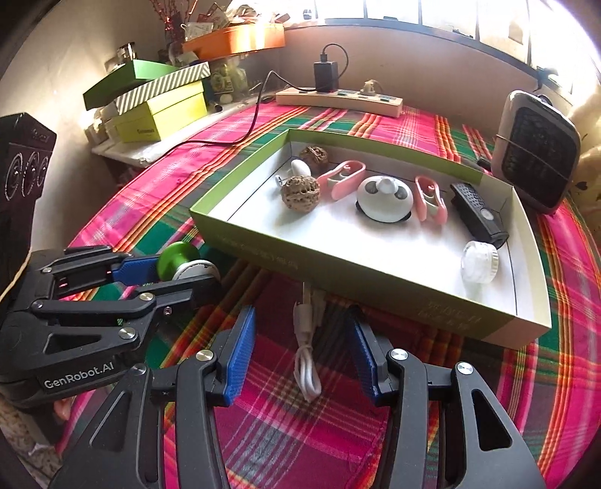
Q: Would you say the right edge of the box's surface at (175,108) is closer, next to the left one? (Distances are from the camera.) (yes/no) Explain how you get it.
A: Normal (right, down, forward): (0.87, 0.36, -0.33)
Result: No.
